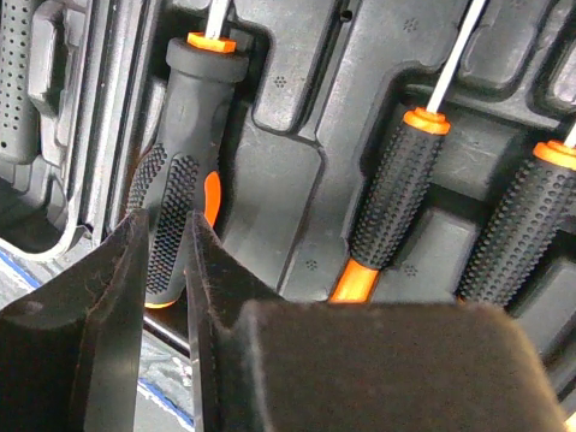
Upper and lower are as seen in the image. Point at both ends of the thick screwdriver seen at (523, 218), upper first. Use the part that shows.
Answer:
(574, 125) and (476, 306)
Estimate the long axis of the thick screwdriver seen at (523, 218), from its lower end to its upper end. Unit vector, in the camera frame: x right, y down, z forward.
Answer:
[0.28, -0.86, -0.43]
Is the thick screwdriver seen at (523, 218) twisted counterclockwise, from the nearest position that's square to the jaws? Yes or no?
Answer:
no
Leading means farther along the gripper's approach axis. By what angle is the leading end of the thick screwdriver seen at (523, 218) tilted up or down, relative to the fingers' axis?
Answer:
63° up
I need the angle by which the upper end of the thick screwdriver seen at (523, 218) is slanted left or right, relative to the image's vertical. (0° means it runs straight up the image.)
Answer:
29° right
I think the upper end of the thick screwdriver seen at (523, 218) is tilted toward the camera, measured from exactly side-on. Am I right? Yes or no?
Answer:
yes
